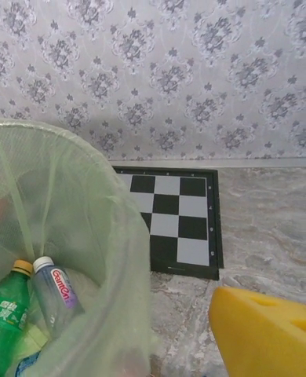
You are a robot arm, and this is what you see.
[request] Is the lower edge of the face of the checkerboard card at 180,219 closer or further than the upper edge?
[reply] closer
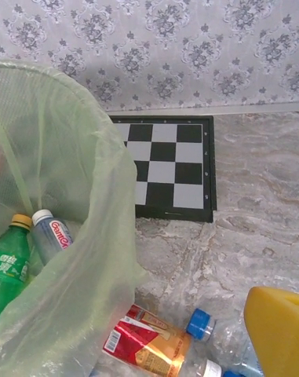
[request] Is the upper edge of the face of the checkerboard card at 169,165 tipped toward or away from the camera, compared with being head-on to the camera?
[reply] away
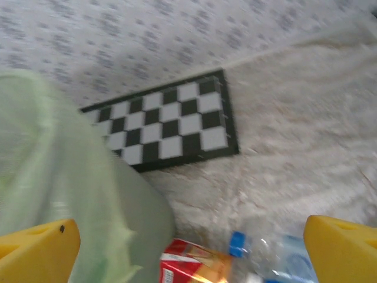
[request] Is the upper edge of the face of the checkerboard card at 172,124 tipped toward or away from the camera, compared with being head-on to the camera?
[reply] away
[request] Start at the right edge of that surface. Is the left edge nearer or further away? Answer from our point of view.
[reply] further away
